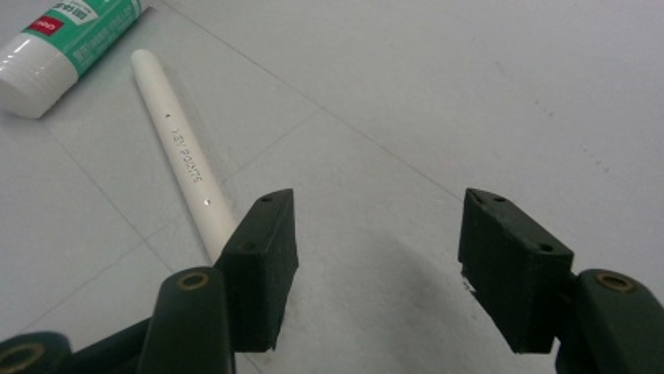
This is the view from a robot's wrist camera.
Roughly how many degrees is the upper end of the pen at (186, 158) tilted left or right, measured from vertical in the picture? 24 deg left
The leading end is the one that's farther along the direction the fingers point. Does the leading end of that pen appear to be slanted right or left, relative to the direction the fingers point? Left
